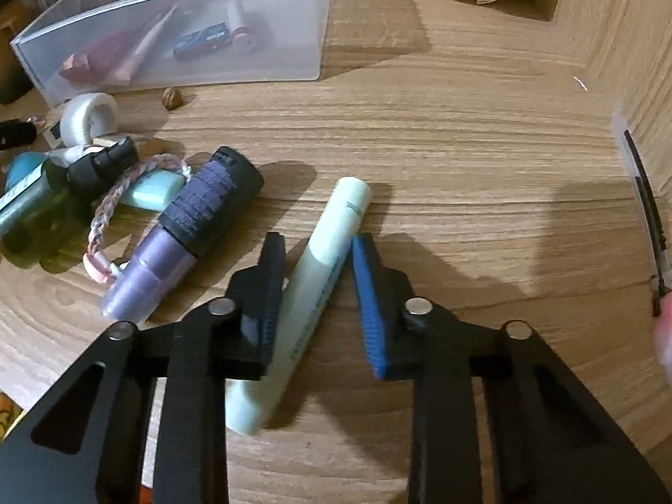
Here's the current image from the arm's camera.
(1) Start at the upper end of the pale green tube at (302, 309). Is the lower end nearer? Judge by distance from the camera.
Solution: Yes
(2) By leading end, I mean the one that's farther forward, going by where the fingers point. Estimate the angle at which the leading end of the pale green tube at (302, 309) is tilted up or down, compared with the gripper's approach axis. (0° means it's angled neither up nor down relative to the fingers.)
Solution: 39° up
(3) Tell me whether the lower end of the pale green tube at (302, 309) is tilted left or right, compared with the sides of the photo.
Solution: Left
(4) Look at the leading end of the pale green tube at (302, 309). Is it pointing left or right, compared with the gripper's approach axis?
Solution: Right
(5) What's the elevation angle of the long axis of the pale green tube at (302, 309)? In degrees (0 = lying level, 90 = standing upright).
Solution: 2°
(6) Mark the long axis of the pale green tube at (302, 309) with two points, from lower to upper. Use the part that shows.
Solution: (244, 436) and (355, 177)
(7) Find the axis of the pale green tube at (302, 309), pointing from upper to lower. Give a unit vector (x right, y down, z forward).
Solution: [-0.33, 0.88, -0.35]
